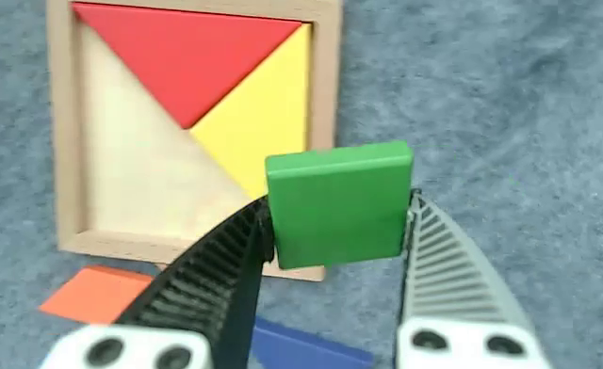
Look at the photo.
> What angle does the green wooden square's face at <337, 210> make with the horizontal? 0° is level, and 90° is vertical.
22 deg
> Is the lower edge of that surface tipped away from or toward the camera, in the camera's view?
Away
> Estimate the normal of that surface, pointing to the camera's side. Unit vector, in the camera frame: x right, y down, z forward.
(0.01, 0.58, -0.81)
